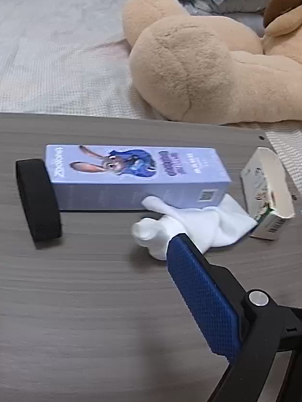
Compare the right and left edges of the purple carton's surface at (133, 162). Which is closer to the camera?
The left edge
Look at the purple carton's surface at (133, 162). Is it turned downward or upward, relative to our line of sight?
Upward
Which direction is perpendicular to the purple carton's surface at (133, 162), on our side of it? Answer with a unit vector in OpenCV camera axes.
[0.24, -0.63, -0.73]
